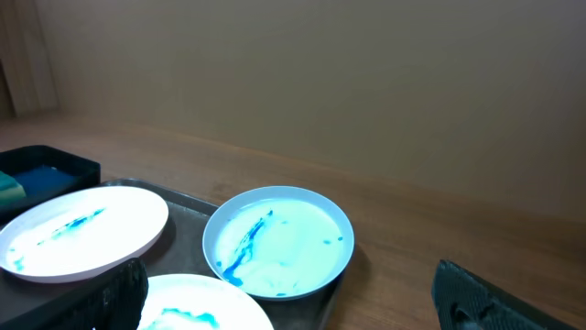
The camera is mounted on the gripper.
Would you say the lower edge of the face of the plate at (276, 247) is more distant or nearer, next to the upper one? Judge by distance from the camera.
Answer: Nearer.
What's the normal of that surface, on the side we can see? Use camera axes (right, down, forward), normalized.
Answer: (0.02, -0.83, -0.55)
